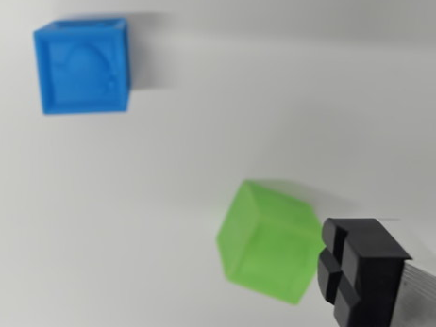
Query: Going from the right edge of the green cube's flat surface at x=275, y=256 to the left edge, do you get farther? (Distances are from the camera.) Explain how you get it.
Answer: Normal (right, down, forward): (0.10, 0.37, -0.92)
Result: Nope.
